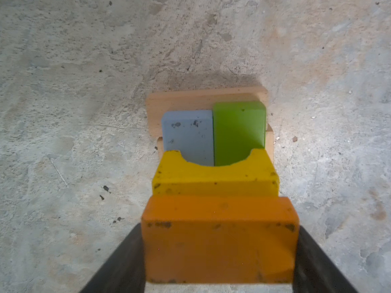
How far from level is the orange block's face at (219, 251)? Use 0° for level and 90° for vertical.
2°.

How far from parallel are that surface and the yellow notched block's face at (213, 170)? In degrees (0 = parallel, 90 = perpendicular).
87°.

